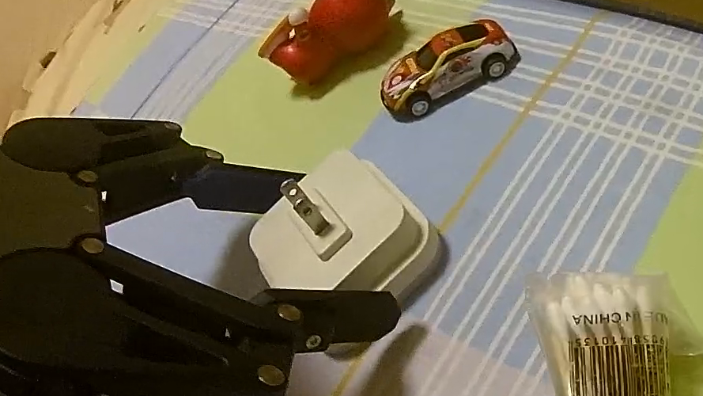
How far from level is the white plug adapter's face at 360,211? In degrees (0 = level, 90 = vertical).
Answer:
3°
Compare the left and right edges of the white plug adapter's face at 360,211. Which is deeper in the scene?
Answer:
the left edge
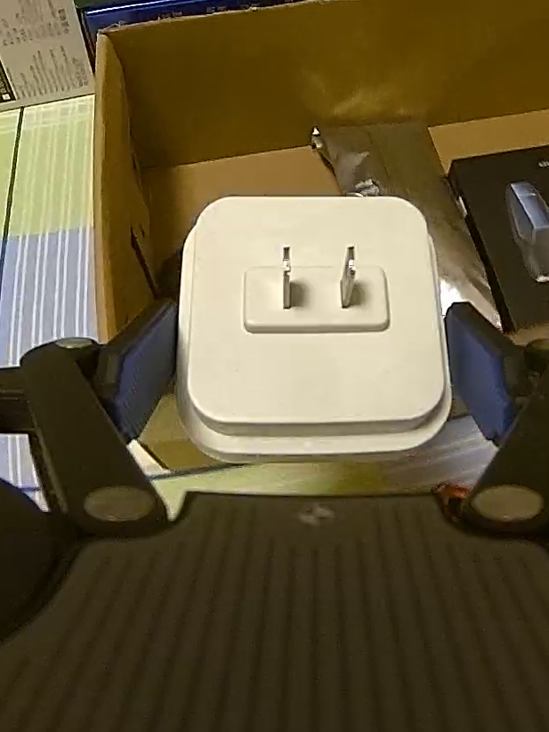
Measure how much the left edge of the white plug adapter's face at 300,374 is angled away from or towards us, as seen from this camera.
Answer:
away from us by 1°
